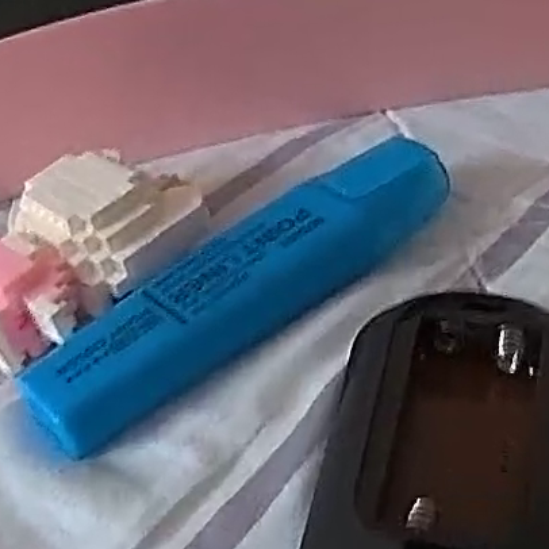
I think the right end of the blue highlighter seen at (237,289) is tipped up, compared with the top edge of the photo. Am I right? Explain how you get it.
Ends: right (440,160); left (41,428)
Result: yep
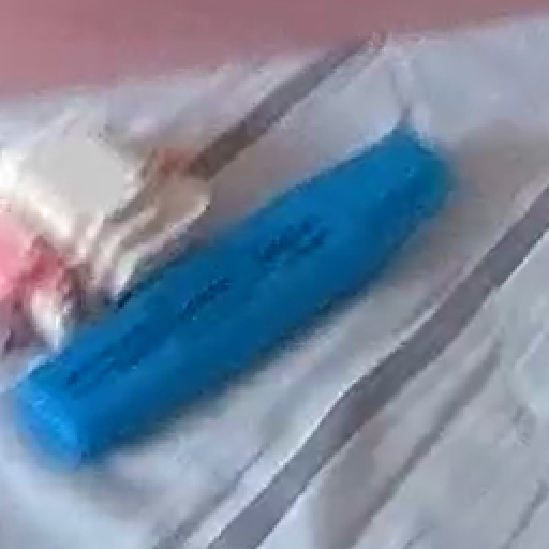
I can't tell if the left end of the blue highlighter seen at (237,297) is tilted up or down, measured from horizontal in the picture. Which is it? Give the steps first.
Ends: left (32,435); right (436,150)
Result: down
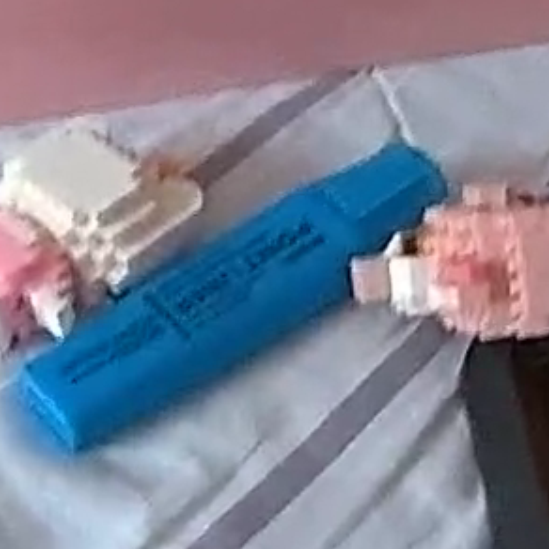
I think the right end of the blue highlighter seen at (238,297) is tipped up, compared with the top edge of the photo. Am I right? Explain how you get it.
Ends: right (435,161); left (39,428)
Result: yep
